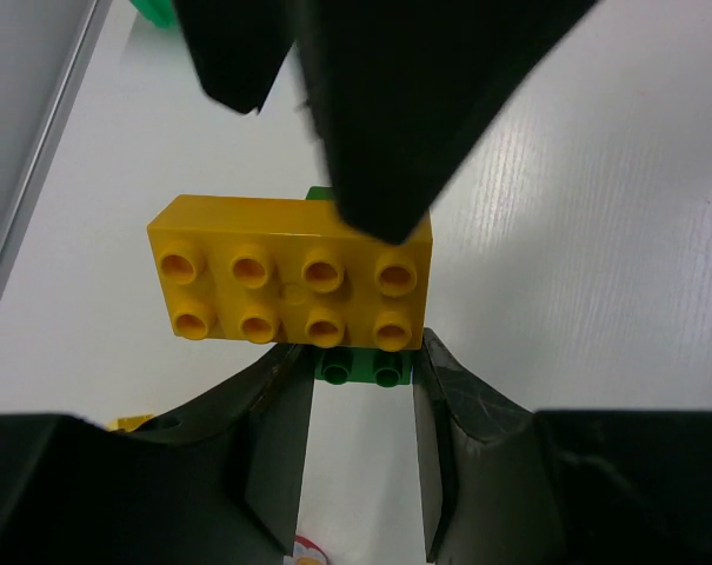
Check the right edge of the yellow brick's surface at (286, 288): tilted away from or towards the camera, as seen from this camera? towards
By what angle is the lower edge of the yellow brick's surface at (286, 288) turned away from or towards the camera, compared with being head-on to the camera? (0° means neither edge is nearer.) 33 deg away
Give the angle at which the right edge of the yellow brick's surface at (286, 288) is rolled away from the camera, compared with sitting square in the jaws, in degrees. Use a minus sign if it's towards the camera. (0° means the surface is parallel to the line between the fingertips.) -2
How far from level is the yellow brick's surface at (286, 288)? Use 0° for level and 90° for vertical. 44 deg
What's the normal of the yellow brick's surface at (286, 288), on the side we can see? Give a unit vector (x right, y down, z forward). x=-0.09, y=0.52, z=-0.85
